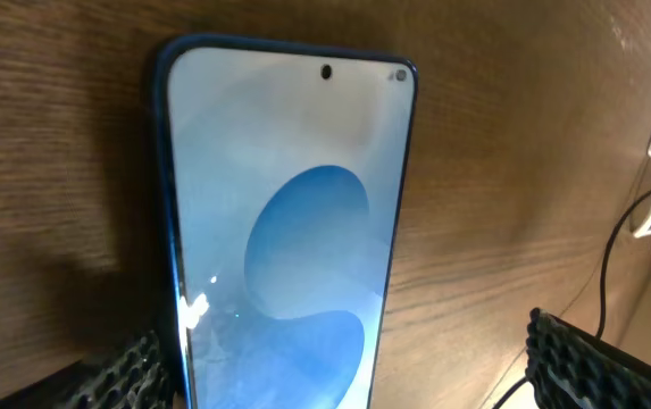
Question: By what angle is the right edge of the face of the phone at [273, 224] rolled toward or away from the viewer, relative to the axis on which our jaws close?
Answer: 39 deg away

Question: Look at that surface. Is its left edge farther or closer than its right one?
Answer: closer

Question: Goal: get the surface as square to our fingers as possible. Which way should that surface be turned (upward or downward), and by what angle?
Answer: turn it 3 deg down

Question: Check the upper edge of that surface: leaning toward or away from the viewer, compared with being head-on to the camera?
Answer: toward

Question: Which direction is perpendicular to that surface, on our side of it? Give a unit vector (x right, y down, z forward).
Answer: [0.57, 0.31, -0.76]

